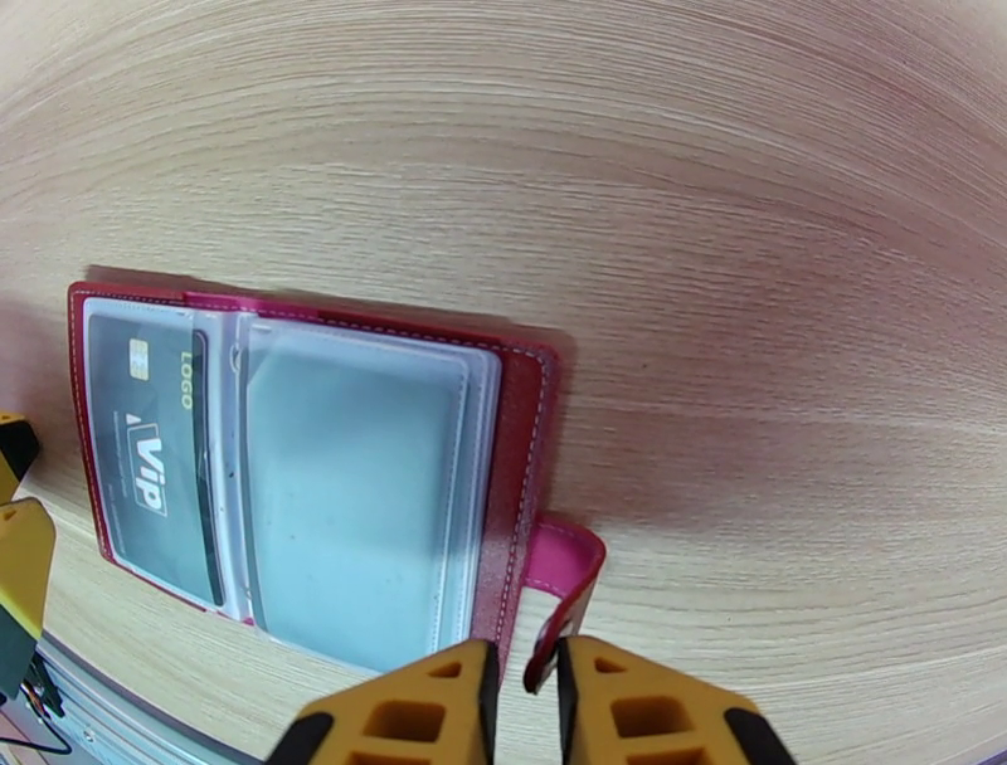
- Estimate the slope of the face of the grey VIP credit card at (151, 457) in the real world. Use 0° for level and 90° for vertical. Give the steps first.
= Normal (right, down, forward): (-0.13, 0.22, -0.97)
Up: (-0.12, 0.21, -0.97)
Result: 0°.
